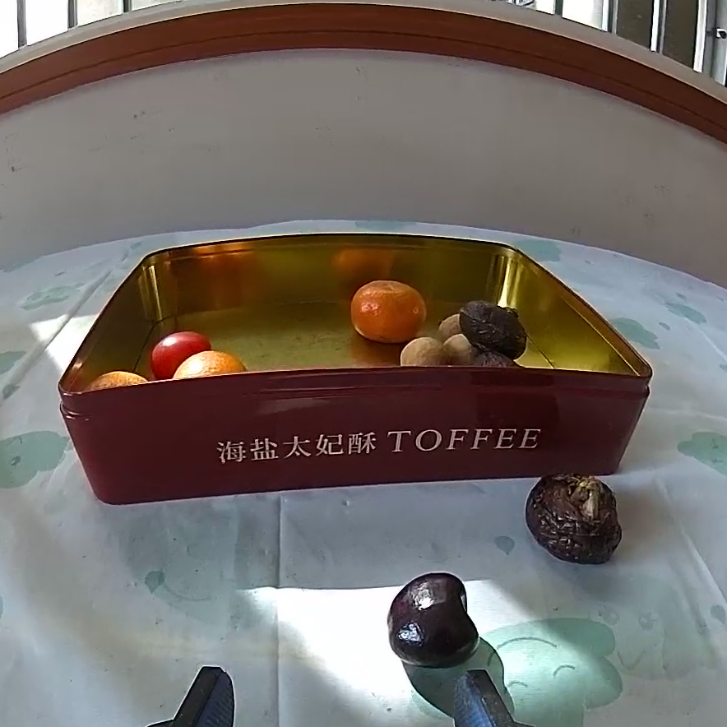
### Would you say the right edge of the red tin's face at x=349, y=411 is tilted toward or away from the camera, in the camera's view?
Away from the camera.

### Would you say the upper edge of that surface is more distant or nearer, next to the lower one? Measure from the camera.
Nearer.

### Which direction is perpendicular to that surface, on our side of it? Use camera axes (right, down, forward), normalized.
(0.14, 0.46, -0.88)

